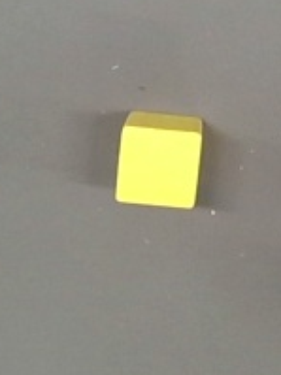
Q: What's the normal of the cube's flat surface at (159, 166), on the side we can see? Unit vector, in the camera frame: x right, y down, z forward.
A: (-0.11, 0.28, -0.95)
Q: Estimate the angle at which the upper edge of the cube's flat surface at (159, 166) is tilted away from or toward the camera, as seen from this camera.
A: 15 degrees toward
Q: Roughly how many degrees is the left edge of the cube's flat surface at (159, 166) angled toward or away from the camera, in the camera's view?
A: 5 degrees away
